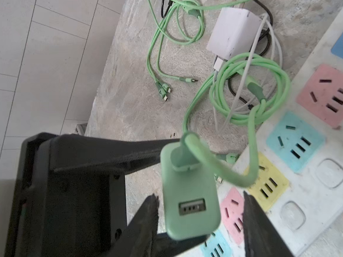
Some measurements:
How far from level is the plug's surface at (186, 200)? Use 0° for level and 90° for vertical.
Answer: 51°
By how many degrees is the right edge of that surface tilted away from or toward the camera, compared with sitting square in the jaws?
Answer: 6° away
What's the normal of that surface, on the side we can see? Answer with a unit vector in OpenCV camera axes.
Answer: (-0.02, -0.22, -0.98)
